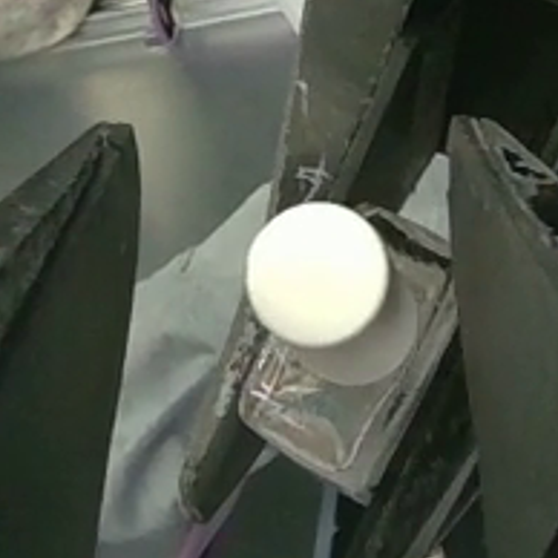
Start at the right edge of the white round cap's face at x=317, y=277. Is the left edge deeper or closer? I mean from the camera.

deeper

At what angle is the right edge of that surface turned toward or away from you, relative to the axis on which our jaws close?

toward me by 9 degrees

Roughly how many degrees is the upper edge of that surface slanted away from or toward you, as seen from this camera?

away from me by 7 degrees

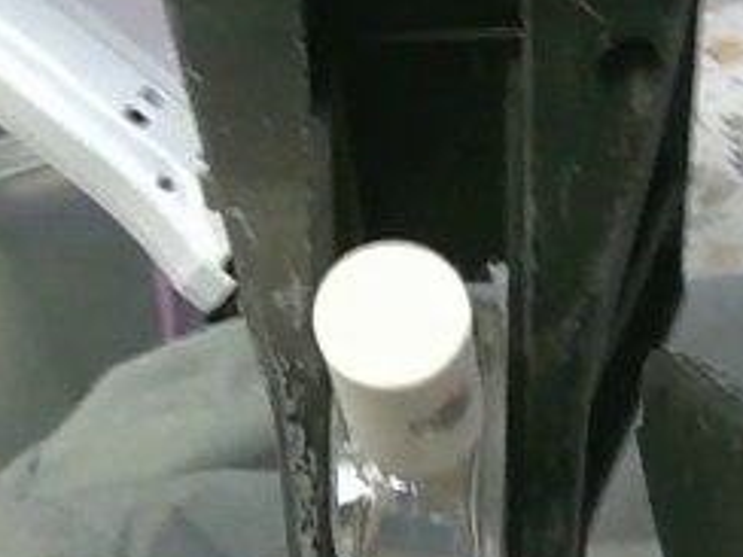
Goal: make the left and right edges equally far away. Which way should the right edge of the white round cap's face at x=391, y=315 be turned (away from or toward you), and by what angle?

turn it away from me by 8 degrees

